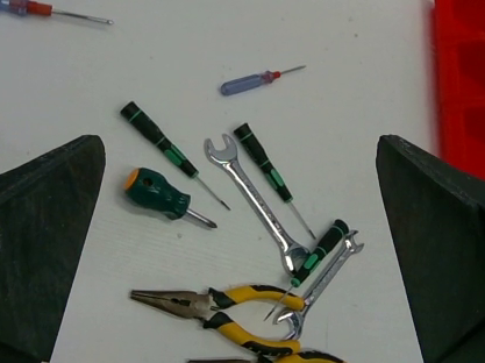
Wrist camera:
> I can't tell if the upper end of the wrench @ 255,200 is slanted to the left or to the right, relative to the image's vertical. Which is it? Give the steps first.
Ends: upper 211,136; lower 302,267
Result: to the left
